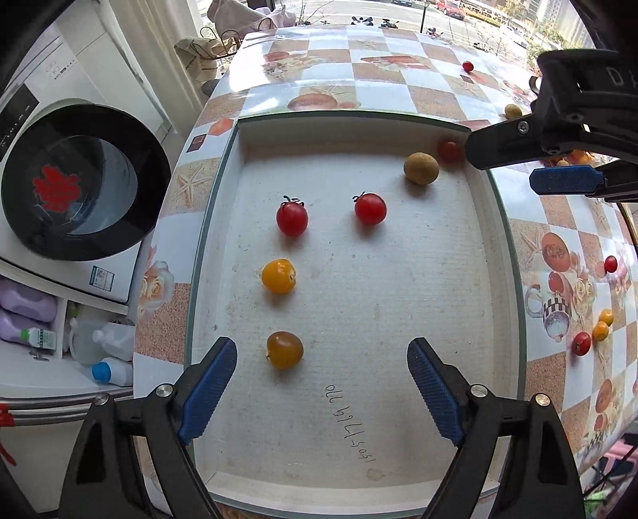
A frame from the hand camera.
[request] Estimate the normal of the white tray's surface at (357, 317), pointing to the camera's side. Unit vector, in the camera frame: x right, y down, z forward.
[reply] (-0.07, -0.33, -0.94)
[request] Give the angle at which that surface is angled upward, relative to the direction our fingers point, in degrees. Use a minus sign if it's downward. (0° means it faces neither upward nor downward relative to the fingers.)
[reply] 32
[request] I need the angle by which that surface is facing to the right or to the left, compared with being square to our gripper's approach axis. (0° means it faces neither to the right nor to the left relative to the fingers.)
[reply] 5 deg left.
